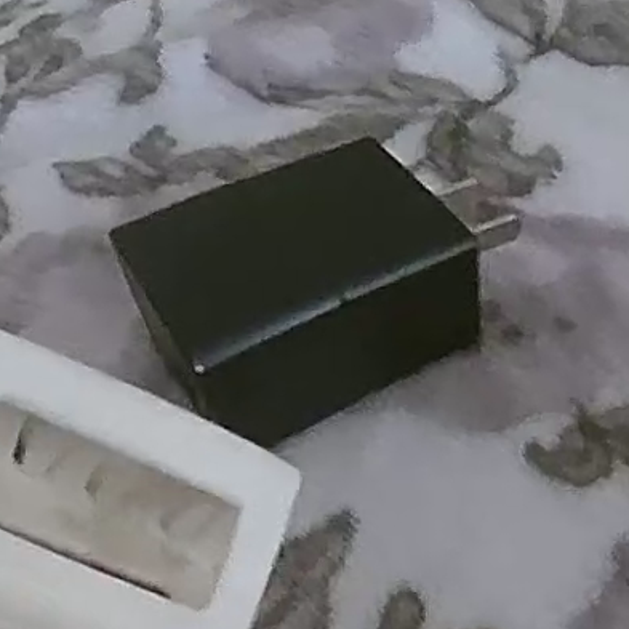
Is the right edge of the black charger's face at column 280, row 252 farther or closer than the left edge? closer
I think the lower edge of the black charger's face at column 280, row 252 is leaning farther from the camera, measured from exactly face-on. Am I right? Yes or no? no
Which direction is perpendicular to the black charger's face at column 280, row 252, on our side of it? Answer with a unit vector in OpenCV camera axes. x=-0.09, y=-0.69, z=-0.72
